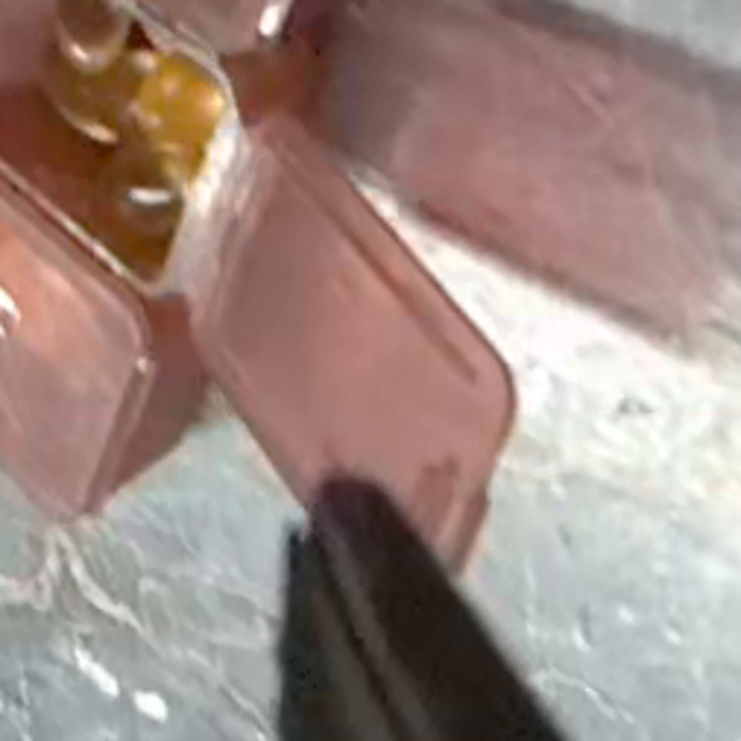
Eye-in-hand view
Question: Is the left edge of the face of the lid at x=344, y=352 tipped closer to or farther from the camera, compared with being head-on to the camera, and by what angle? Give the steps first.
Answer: Normal (right, down, forward): x=-0.81, y=0.02, z=-0.59
Result: farther by 55 degrees

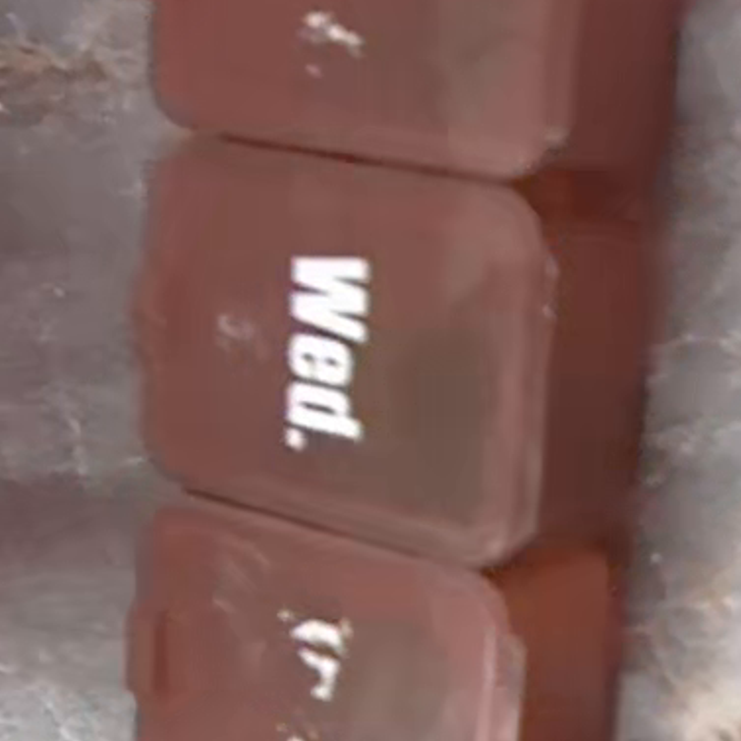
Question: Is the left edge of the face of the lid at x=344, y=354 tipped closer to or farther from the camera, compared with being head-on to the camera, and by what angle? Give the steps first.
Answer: Normal (right, down, forward): x=-0.60, y=0.09, z=-0.79
Result: farther by 38 degrees

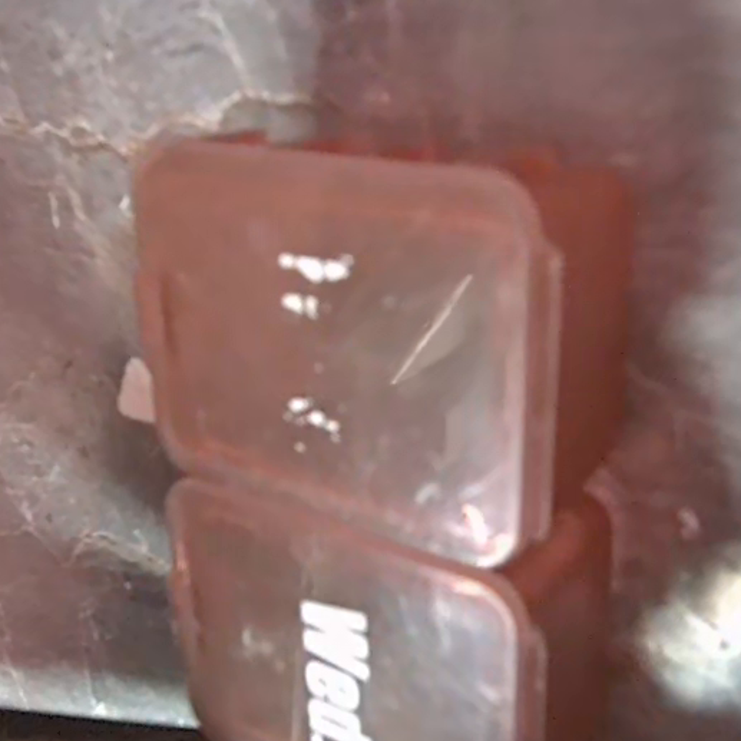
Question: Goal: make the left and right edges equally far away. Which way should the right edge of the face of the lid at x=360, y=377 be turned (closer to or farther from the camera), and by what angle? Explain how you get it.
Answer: Normal (right, down, forward): x=-0.57, y=0.26, z=-0.78
Result: turn it farther from the camera by 37 degrees

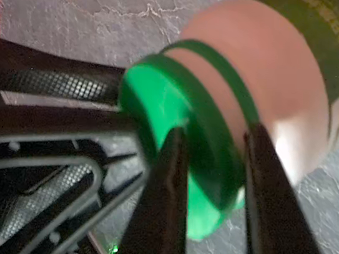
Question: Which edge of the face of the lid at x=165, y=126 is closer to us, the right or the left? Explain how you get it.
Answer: Normal (right, down, forward): x=-0.73, y=0.36, z=-0.58
Result: right

